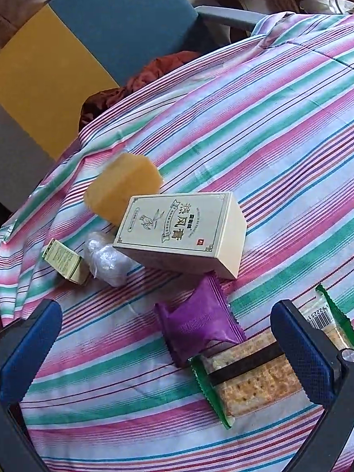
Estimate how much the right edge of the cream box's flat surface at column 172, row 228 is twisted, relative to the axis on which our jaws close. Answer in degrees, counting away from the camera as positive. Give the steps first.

Normal (right, down, forward): (-0.48, -0.41, -0.78)
Line between the fingertips: (1.00, 0.00, 0.05)
Result: -31

